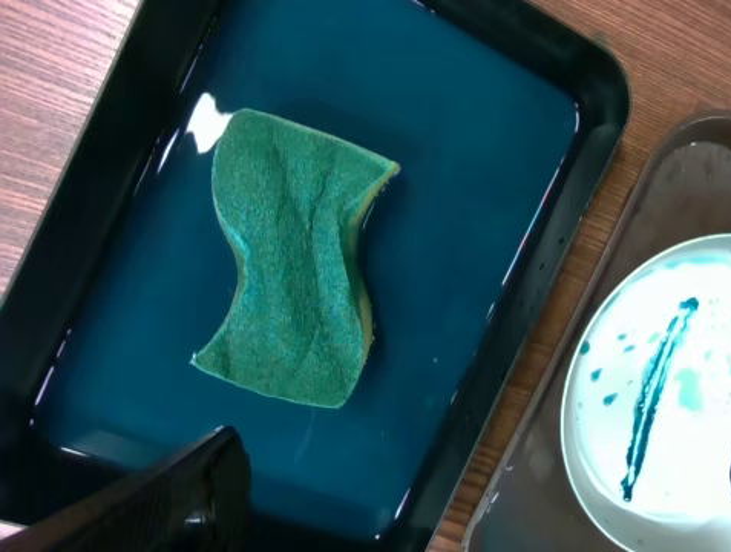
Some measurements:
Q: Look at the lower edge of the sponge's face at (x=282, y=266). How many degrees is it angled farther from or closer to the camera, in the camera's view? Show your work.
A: Normal (right, down, forward): [-0.03, 0.14, -0.99]
Result: 7 degrees farther
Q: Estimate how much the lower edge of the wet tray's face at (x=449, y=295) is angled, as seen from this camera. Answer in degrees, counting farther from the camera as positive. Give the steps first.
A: Normal (right, down, forward): [-0.03, 0.10, -0.99]
Result: 8
